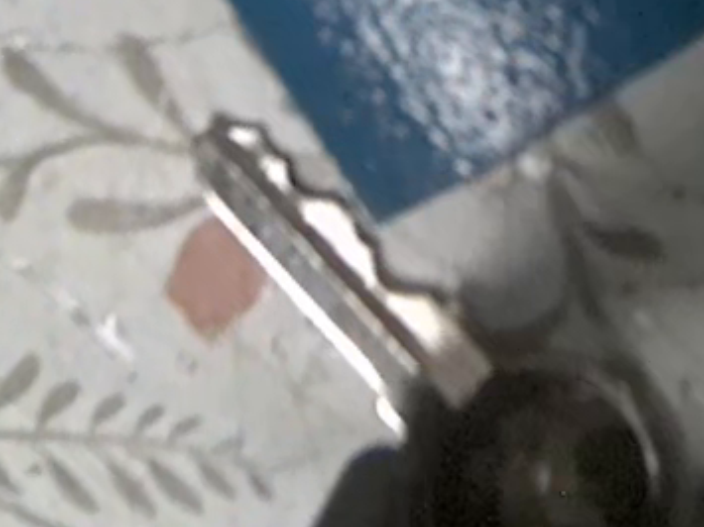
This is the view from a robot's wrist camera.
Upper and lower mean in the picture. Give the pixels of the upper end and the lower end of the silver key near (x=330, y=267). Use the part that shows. (x=203, y=130) and (x=460, y=408)
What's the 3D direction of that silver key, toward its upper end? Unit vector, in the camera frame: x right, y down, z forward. x=-0.72, y=-0.69, z=-0.05
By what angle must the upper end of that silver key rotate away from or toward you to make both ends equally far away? turn it 2° away from me
